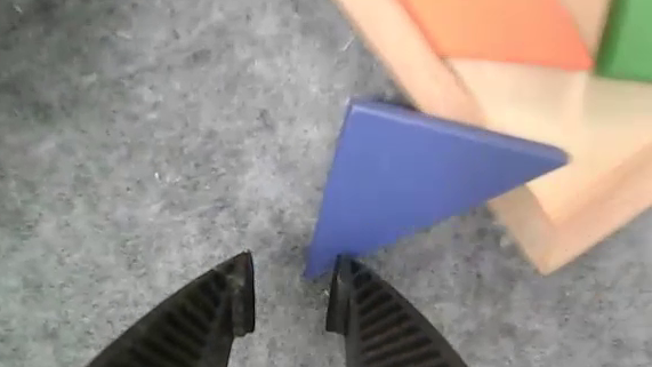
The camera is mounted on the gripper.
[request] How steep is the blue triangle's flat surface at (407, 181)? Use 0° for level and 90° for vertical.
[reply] 5°
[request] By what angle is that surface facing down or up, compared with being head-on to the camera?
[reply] down by 25°
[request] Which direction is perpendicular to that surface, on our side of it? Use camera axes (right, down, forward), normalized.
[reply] x=0.06, y=0.42, z=-0.91
